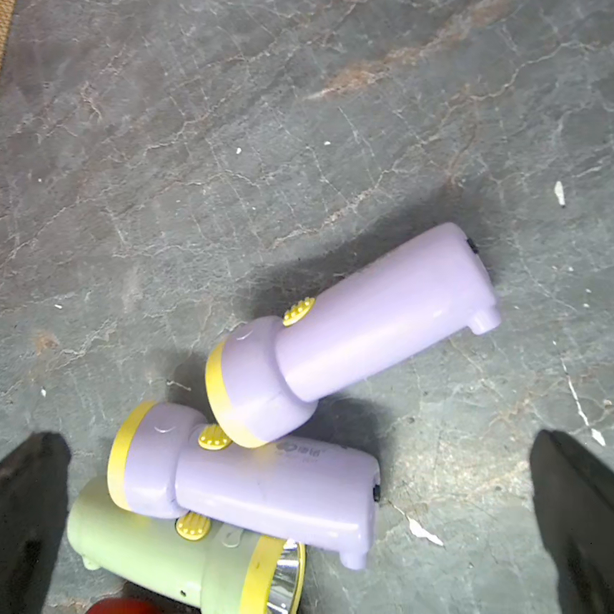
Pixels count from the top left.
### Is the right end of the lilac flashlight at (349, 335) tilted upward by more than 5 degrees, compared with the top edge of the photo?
Yes.

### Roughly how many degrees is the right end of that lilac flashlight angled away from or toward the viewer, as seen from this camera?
21 degrees toward.

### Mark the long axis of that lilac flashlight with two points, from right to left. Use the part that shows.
(481, 260) and (213, 412)

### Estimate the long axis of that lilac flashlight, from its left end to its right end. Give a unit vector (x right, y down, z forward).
(0.81, -0.44, -0.37)

